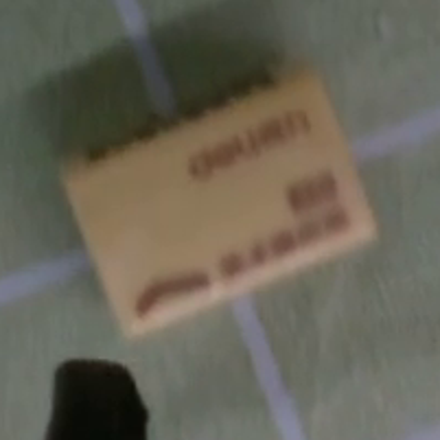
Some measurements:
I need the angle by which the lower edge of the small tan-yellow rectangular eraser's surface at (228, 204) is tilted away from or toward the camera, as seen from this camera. Away by 11°.
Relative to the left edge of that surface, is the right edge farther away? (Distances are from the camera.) Yes.
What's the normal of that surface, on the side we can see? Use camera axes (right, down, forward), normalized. (0.20, 0.20, -0.96)
